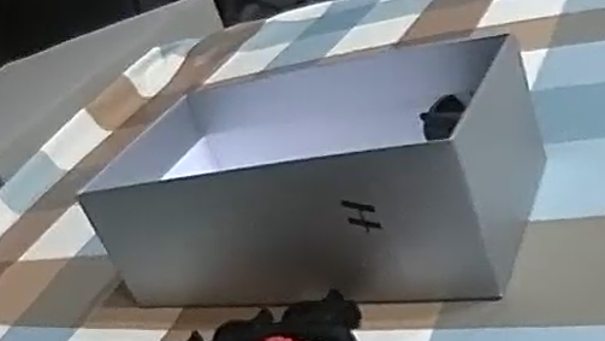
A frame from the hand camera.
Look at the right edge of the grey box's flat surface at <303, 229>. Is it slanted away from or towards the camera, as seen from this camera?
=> Towards
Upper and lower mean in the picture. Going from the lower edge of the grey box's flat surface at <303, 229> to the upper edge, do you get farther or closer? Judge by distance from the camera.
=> Closer
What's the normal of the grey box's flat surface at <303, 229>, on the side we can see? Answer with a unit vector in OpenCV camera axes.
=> (-0.43, 0.51, -0.74)
